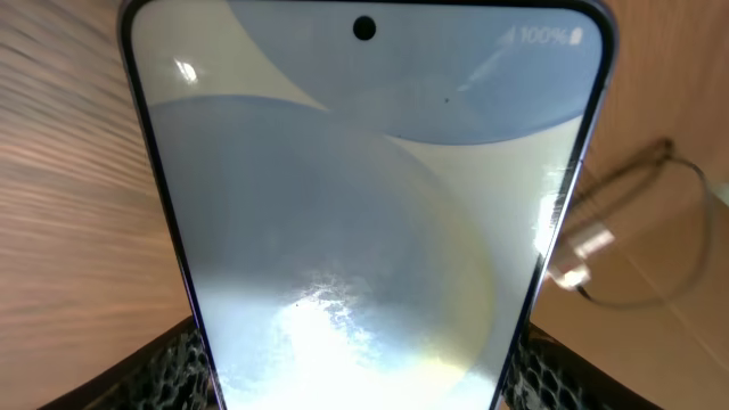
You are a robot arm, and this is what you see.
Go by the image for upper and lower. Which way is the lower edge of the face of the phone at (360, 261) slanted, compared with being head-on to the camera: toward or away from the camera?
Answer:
away
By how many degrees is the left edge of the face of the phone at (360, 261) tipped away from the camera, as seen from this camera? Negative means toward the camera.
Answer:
1
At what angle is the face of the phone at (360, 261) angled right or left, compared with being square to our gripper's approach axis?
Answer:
0 degrees
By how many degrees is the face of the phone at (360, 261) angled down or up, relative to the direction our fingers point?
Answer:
0 degrees
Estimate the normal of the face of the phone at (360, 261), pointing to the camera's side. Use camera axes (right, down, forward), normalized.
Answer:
[0.00, 0.44, -0.90]
